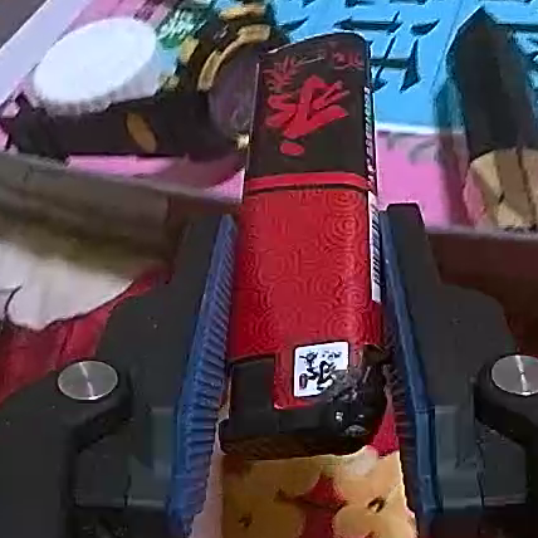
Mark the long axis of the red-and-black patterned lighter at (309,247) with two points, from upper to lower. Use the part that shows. (317,32) and (300,461)
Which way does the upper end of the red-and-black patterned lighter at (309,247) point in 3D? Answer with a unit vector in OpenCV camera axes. x=0.07, y=-0.85, z=0.53
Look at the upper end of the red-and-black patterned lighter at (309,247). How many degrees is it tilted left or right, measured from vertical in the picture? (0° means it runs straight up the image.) 2 degrees right
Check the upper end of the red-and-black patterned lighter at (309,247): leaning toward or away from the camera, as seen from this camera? Away from the camera
